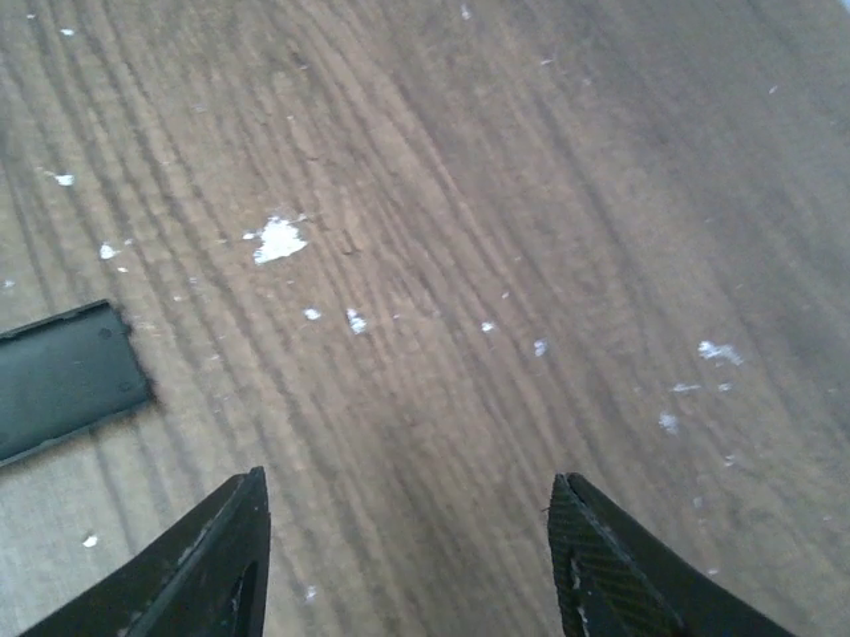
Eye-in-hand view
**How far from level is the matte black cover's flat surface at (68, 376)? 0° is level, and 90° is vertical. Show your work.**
Normal (right, down, forward): x=0.25, y=-0.36, z=-0.90
Up: x=0.26, y=-0.34, z=-0.91
Result: 2°

